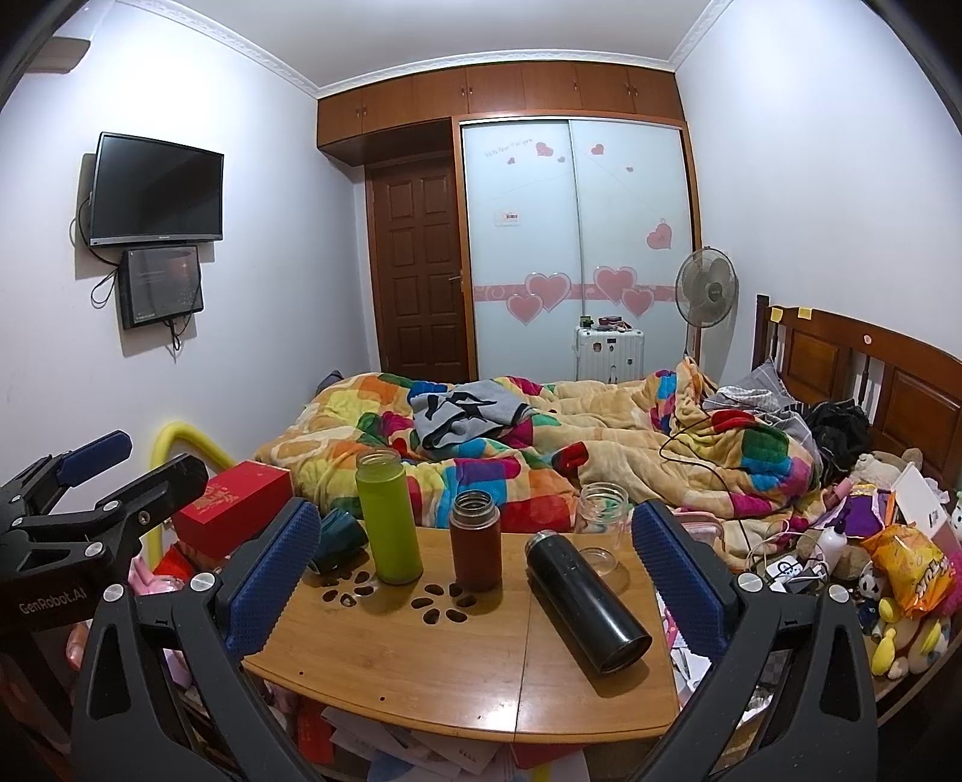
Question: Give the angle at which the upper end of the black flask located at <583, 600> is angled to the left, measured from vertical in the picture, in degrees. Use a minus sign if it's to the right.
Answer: 35

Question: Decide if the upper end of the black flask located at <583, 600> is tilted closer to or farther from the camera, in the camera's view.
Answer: Farther from the camera

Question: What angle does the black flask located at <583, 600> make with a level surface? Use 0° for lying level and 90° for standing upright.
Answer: 0 deg

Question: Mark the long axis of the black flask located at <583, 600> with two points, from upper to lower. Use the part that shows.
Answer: <536, 533> and <629, 665>

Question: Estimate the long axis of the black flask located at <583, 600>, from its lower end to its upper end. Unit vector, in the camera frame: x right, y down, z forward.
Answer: x=-0.28, y=-0.27, z=0.92

